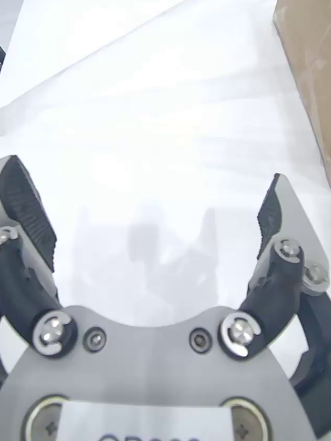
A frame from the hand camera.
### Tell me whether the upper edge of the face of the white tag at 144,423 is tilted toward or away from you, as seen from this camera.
away

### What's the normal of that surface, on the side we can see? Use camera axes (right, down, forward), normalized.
x=0.03, y=-0.69, z=-0.73

